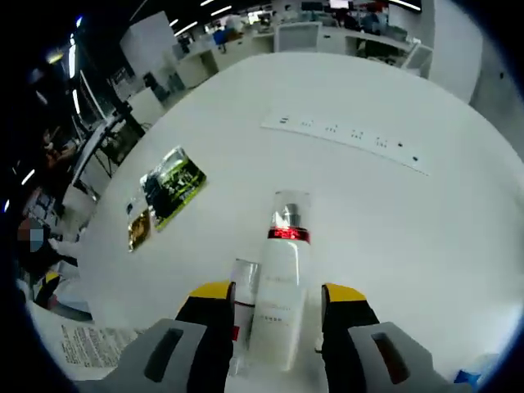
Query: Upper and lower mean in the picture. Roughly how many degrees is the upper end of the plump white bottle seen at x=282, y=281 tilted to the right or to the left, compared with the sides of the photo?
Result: 8° right
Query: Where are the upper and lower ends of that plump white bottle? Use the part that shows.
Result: x=293, y=191 and x=268, y=369
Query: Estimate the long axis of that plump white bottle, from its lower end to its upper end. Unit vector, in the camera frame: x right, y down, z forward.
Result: x=0.16, y=-0.88, z=0.45
